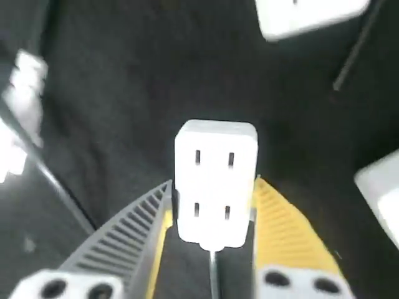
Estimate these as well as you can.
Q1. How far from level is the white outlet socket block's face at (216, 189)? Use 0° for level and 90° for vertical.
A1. 3°.

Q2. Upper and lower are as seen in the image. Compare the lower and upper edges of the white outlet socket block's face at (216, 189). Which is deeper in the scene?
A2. Lower.

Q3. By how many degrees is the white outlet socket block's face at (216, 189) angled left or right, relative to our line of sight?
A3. Left by 4°.

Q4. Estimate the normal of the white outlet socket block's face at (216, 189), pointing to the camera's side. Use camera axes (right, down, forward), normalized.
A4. [-0.11, 0.36, -0.93]

